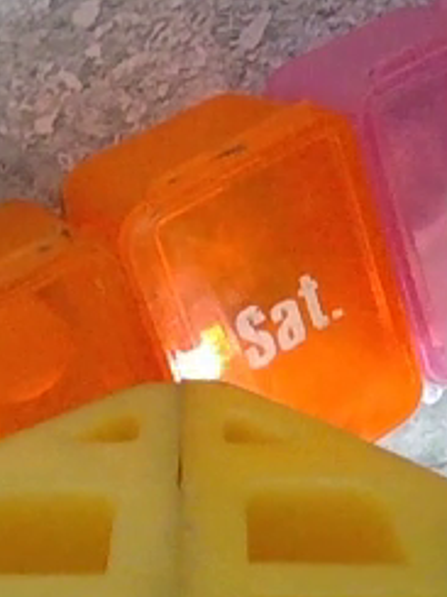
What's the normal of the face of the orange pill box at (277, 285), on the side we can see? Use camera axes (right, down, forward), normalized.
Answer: [0.48, 0.25, -0.84]
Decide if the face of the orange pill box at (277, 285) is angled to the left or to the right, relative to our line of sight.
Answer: to the right
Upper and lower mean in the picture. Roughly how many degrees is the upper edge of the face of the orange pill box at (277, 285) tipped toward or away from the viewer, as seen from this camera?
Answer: toward the viewer by 16 deg
